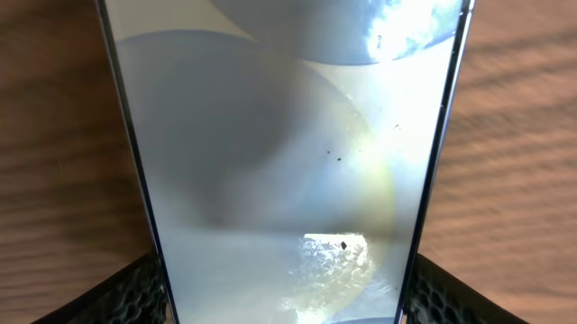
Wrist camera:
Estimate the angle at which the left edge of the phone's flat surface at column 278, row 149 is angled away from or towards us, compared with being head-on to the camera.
2° away.
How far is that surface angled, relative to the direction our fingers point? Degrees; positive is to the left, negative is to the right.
0
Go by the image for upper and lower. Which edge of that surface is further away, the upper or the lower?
Lower.
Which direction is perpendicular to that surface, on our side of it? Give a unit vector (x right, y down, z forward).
(0.00, 0.40, -0.92)
